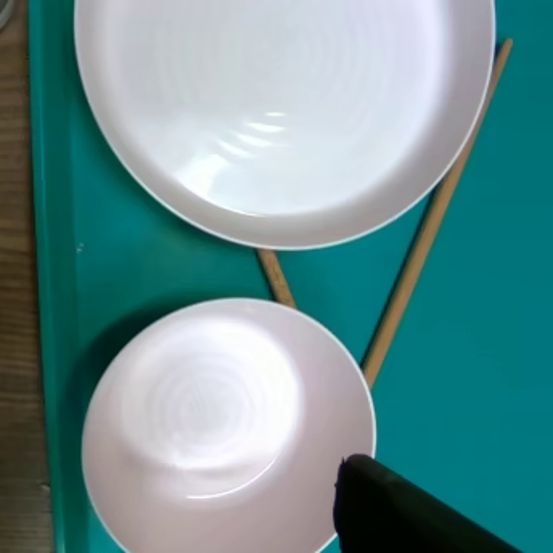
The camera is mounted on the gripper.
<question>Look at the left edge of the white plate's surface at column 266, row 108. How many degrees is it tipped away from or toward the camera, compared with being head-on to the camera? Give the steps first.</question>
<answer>Normal (right, down, forward): x=0.37, y=0.05, z=-0.93
Result: 21° toward the camera</answer>
